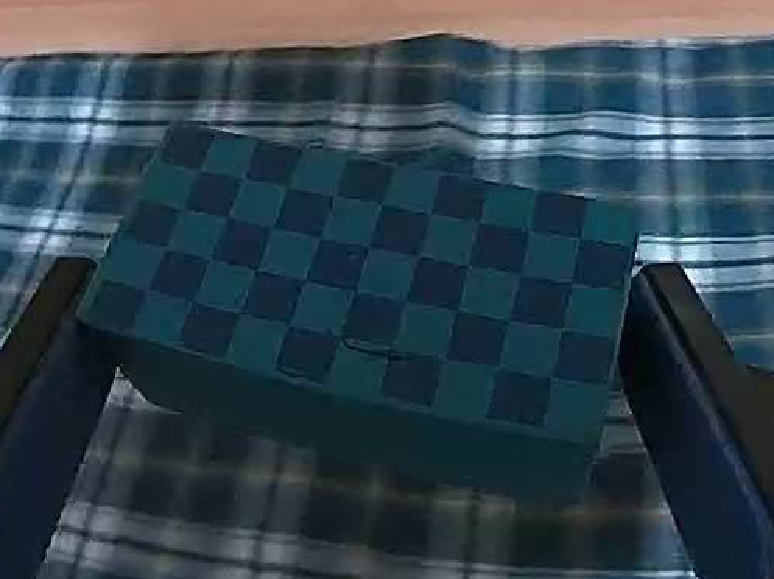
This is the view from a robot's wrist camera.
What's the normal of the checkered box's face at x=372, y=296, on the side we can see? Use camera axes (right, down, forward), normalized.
x=-0.07, y=-0.47, z=-0.88
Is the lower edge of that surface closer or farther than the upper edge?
Closer.
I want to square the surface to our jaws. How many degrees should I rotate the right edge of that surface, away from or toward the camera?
Turn it away from the camera by 5°.
